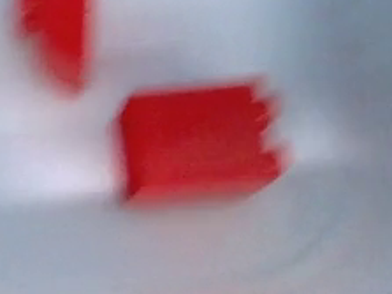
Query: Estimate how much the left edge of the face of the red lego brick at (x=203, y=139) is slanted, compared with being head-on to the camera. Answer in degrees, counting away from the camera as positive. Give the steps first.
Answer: Normal (right, down, forward): x=0.23, y=-0.23, z=-0.95
Result: -14
